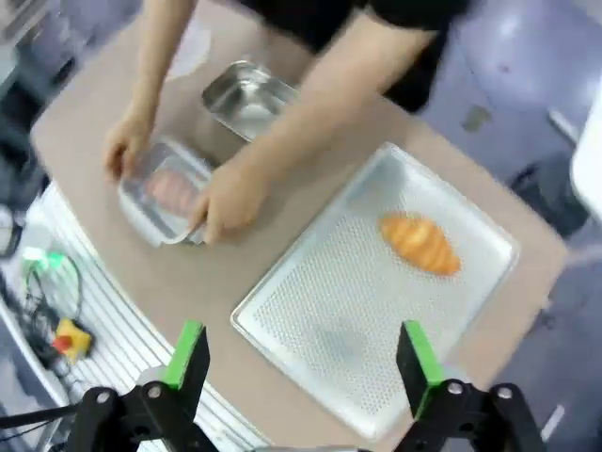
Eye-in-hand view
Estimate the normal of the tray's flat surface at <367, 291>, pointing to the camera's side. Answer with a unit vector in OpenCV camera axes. x=-0.11, y=-0.26, z=-0.96
